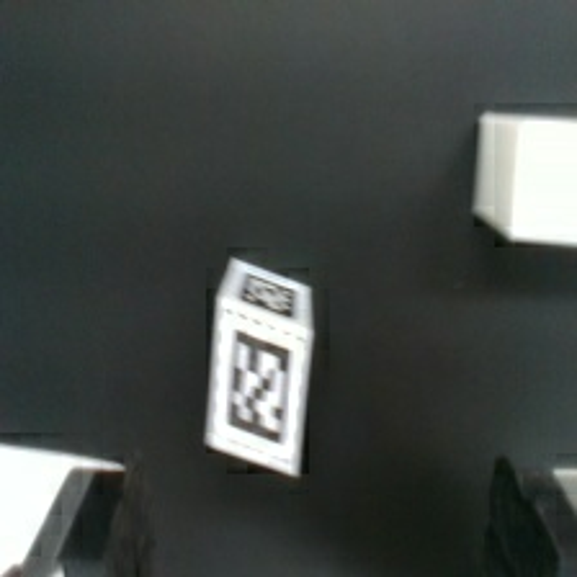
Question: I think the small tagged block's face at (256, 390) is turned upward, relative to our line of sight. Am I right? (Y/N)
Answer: N

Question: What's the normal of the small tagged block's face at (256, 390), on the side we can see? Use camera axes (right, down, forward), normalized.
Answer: [-0.06, 0.26, -0.96]

